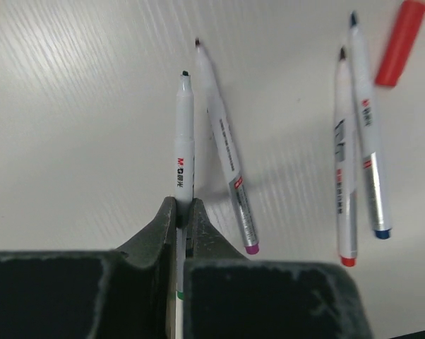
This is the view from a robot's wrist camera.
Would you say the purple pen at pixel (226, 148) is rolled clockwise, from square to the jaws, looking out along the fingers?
no

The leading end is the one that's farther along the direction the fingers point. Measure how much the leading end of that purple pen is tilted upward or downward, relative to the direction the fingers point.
upward by 54°

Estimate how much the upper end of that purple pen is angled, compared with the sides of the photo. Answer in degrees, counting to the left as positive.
14

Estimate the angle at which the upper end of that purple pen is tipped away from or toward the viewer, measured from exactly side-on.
toward the viewer by 12°

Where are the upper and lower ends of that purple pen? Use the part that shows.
(198, 38) and (252, 254)

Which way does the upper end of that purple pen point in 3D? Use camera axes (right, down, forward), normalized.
(-0.25, -0.94, -0.24)

